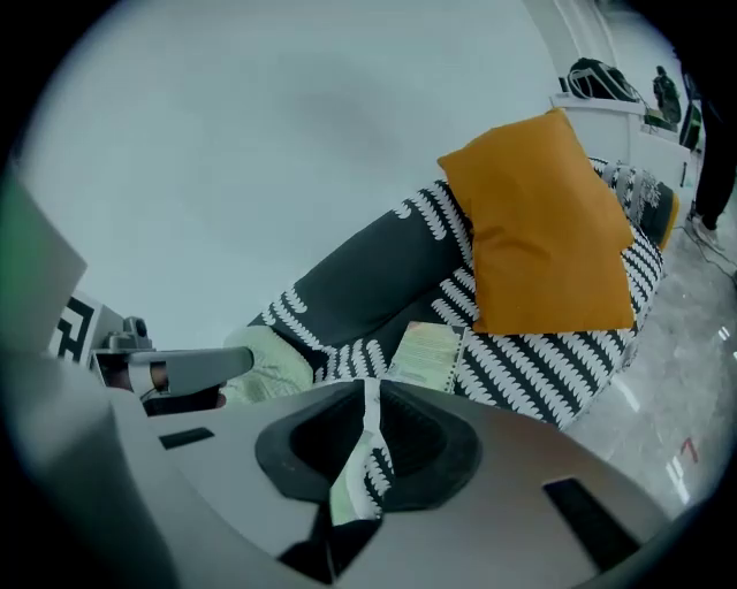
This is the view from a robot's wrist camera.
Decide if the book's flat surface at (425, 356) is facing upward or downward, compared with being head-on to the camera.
upward
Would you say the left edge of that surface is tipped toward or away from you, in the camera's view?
away from me
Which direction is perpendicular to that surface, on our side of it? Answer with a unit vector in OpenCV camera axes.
x=-0.50, y=-0.67, z=-0.55
